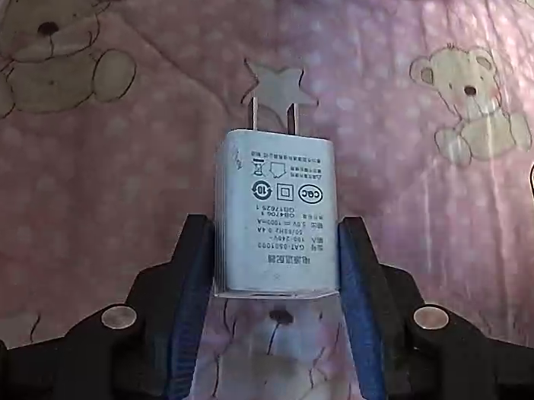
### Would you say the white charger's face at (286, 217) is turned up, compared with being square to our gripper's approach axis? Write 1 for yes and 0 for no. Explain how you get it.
Normal (right, down, forward): (0.23, -0.25, -0.94)
Fingers: (0.00, -0.45, 0.89)
Result: 1

